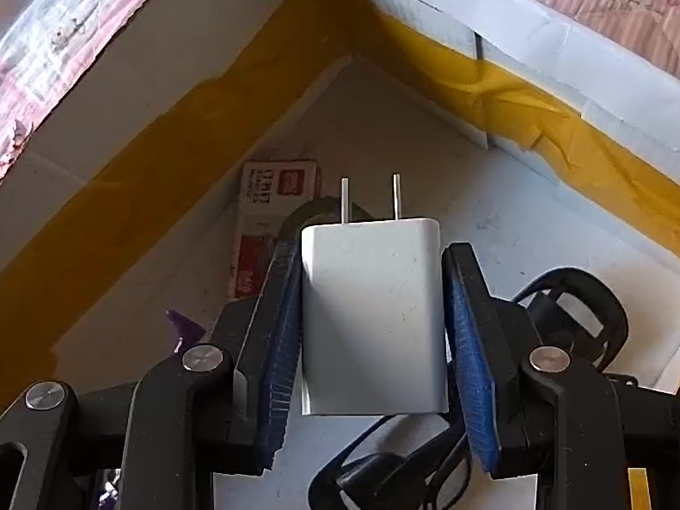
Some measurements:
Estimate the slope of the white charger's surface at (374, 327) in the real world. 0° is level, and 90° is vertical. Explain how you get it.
Normal (right, down, forward): x=-0.20, y=-0.12, z=-0.97
Up: x=-0.29, y=-0.19, z=-0.94
Result: 6 deg.
